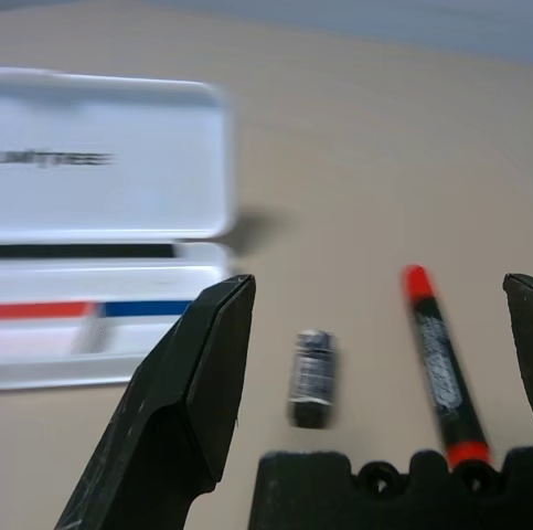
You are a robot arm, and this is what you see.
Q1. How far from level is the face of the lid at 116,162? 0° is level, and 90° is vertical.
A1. 71°

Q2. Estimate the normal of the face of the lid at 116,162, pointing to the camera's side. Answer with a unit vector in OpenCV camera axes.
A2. (-0.03, 0.32, -0.95)

